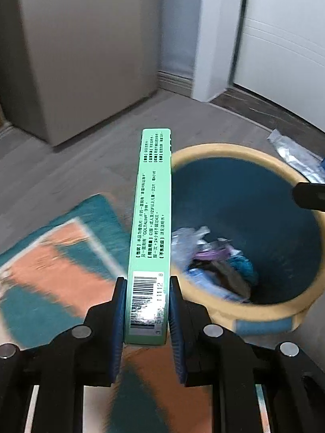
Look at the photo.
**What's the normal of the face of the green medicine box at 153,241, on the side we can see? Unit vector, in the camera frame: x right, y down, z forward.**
(0.04, -0.47, -0.88)

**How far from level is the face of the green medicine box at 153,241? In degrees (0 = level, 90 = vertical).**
9°

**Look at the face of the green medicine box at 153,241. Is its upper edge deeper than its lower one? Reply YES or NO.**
YES

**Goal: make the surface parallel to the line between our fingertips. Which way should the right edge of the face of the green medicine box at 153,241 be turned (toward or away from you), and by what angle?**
turn it away from me by 1°

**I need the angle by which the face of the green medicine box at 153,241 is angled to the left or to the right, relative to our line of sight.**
to the right by 1°

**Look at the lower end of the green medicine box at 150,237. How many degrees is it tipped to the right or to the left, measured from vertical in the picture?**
to the left by 3°

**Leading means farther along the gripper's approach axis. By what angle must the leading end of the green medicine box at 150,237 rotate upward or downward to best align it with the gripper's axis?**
turn it downward by 49°

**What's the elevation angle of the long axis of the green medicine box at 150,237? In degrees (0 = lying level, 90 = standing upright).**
9°

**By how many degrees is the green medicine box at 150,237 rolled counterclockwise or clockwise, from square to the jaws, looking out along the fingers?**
clockwise by 4°

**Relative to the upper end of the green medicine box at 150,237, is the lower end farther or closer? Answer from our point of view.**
closer

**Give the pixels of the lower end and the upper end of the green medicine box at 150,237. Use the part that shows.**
144,346 and 156,127

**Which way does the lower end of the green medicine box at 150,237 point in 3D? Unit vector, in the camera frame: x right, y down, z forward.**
(-0.03, 0.88, -0.47)

